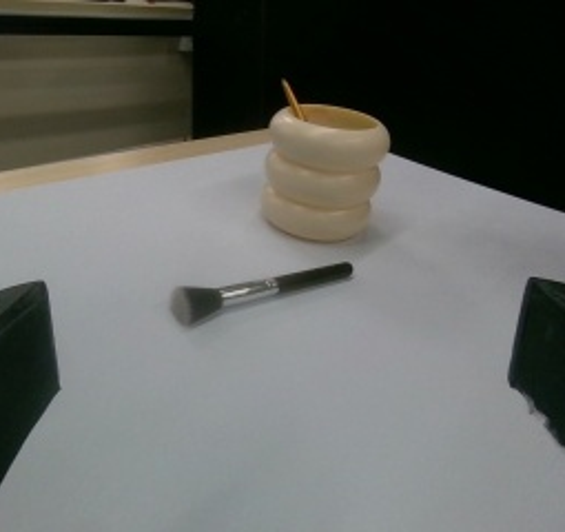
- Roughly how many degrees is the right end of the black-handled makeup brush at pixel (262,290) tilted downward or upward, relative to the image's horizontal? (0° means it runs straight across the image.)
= 13 degrees up.
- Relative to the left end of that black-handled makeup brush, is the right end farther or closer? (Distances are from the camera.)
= Farther.
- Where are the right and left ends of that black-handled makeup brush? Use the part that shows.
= (353,268) and (171,311)
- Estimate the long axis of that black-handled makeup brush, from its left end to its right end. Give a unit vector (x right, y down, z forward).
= x=0.80, y=-0.16, z=0.58
